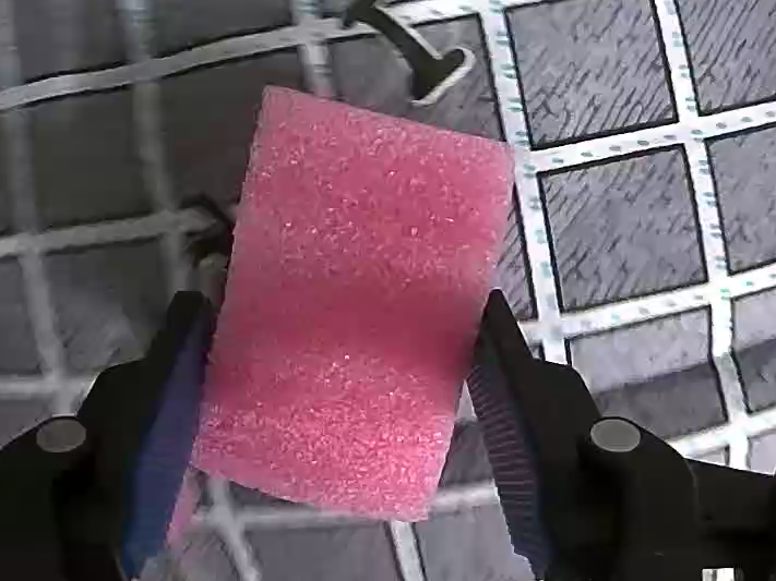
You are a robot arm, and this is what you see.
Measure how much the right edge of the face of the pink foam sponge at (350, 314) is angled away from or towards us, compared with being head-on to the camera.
Towards by 3°.
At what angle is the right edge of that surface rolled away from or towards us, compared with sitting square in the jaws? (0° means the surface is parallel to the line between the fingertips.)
Towards by 4°.
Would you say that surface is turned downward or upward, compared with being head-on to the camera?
Down.
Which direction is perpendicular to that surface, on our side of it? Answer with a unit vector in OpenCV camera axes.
(0.00, 0.14, -0.99)
